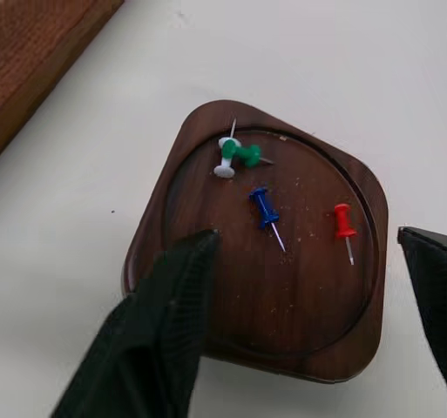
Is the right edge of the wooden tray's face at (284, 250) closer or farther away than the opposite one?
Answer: Farther away.
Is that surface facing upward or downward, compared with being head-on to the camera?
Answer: Up.
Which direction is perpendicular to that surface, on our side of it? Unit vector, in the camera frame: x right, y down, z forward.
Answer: (0.34, -0.36, -0.87)
